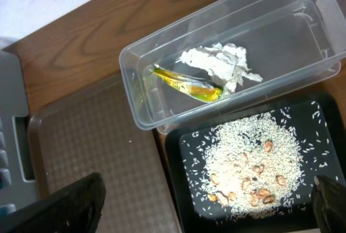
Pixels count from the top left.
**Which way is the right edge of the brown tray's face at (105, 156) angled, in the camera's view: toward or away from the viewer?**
toward the viewer

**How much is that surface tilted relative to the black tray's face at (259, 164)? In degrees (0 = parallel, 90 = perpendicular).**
1°

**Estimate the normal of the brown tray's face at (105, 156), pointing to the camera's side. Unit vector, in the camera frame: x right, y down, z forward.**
(-0.39, -0.07, -0.92)

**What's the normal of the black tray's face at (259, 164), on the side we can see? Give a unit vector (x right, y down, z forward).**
(-0.40, -0.07, -0.91)

